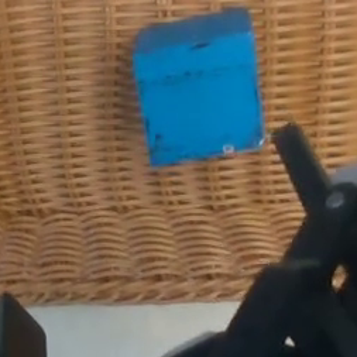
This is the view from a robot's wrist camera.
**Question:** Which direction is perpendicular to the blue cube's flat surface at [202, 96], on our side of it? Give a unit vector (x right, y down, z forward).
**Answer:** (-0.01, 0.33, -0.95)

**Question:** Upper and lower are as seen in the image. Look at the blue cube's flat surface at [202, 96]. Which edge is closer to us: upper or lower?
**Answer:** The upper edge.

